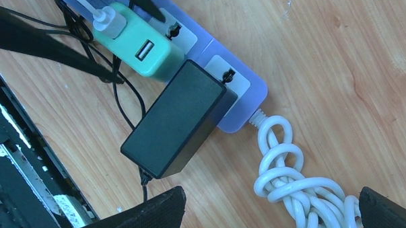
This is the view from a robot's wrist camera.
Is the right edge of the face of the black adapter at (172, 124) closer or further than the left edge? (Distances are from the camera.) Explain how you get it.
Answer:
Normal (right, down, forward): [-0.21, -0.03, -0.98]
Result: Closer
